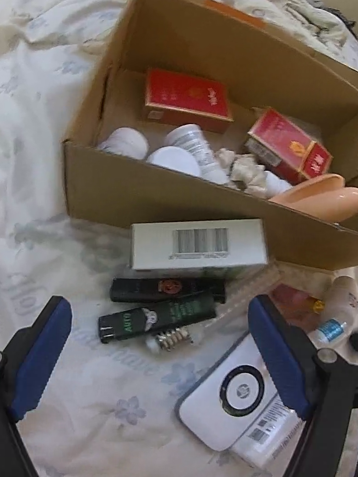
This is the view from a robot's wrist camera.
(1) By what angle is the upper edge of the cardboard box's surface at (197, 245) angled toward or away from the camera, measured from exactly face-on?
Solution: 13 deg away.
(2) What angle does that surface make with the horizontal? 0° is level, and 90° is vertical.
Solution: 24 deg.
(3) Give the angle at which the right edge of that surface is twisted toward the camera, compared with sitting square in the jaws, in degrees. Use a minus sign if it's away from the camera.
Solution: 7
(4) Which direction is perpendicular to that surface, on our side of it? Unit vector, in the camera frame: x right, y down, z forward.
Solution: x=-0.05, y=-0.25, z=-0.97
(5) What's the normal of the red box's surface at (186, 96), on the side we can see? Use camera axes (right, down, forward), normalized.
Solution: x=0.32, y=-0.23, z=-0.92
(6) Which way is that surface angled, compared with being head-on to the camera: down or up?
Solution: Up.
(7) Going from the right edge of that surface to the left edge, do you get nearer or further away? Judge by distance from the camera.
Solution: Nearer.
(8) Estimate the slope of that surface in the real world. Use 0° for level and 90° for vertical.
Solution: 6 deg.
